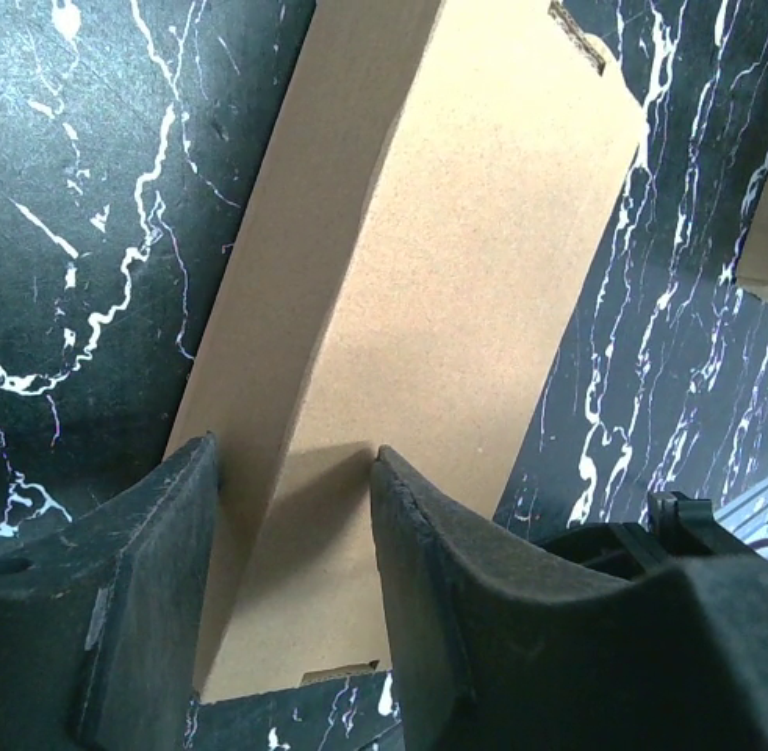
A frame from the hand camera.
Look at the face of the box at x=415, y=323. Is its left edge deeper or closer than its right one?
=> Closer.
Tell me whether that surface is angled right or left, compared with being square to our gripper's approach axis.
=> Right.
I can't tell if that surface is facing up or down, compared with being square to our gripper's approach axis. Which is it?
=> Up.
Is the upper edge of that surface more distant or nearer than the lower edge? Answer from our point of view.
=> Nearer.
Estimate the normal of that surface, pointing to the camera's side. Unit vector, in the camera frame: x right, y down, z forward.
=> x=0.68, y=0.29, z=-0.68
